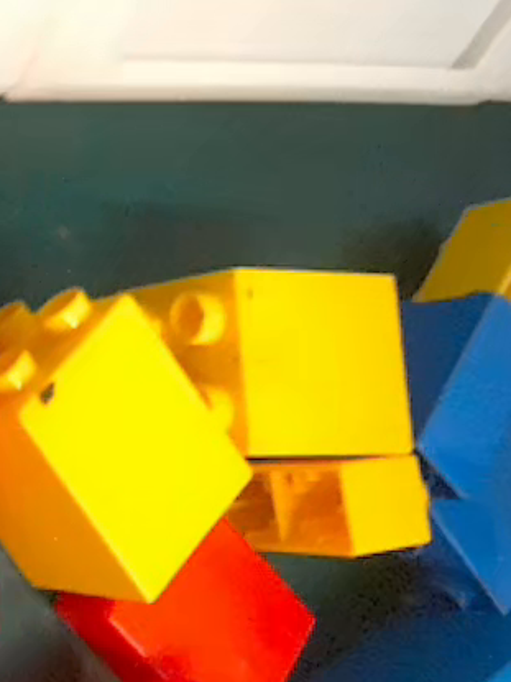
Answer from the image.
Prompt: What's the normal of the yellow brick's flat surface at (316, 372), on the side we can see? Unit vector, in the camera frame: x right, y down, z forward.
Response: (0.71, -0.09, -0.70)

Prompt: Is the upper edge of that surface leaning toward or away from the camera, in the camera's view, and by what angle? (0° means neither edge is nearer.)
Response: Away by 6°

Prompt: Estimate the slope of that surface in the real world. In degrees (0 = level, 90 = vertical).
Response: 2°

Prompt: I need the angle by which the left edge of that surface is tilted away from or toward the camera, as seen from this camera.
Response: Toward by 48°

